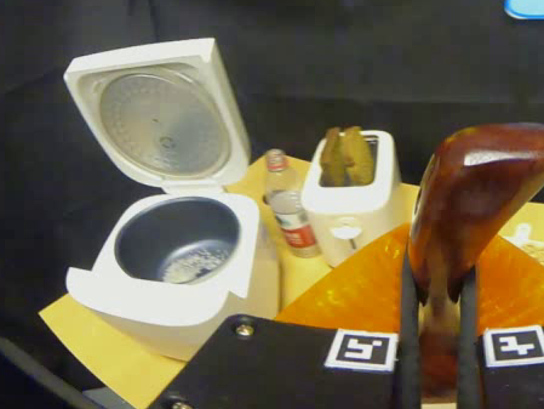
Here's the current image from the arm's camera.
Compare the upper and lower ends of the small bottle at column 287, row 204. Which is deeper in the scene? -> The lower end
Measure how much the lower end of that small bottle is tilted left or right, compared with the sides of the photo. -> Right by 16°
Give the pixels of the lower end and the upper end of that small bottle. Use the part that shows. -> column 305, row 258 and column 273, row 149
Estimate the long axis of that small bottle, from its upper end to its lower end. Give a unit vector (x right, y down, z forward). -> (0.21, 0.86, 0.48)
